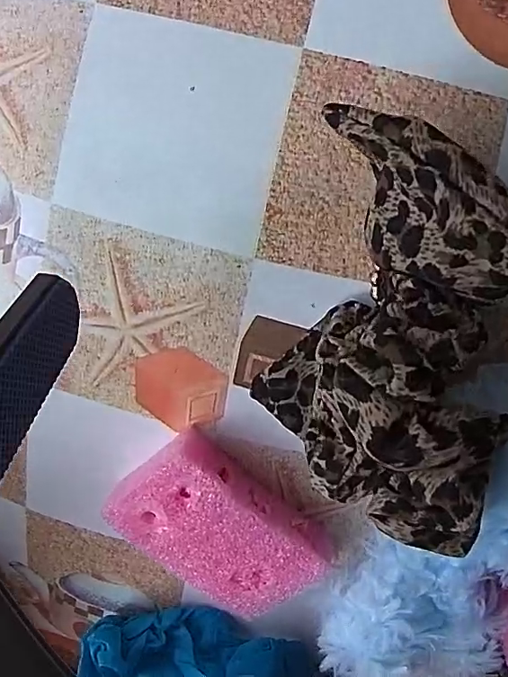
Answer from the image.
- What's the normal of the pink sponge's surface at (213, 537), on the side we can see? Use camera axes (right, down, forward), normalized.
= [-0.06, 0.35, -0.94]
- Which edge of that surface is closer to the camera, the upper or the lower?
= upper
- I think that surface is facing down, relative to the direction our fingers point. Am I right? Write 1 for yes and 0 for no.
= 0
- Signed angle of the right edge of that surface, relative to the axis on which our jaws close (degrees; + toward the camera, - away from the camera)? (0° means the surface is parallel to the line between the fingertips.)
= -1
